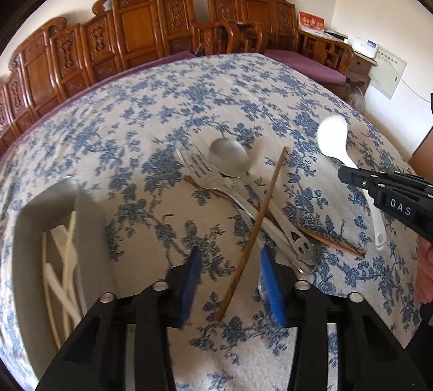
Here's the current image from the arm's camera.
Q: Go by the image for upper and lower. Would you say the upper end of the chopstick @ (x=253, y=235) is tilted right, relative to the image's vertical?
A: yes
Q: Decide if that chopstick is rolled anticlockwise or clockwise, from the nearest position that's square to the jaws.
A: clockwise
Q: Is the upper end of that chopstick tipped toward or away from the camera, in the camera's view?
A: away
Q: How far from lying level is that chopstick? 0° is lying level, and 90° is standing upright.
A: 1 deg
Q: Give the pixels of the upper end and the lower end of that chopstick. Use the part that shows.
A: (x=284, y=146) and (x=217, y=321)
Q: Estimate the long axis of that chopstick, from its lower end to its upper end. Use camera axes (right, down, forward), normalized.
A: (0.42, -0.77, 0.47)
